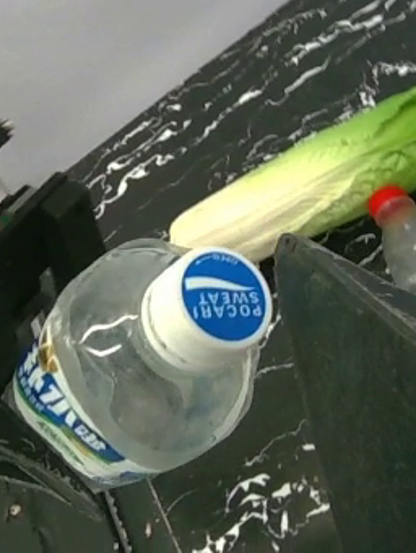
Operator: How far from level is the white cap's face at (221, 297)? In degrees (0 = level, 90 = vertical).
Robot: 47 degrees
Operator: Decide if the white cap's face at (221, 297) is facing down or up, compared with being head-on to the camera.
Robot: Up
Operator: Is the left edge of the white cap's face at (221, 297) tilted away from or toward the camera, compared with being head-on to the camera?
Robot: Toward
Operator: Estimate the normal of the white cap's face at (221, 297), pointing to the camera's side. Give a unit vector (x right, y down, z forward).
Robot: (0.36, -0.31, -0.88)
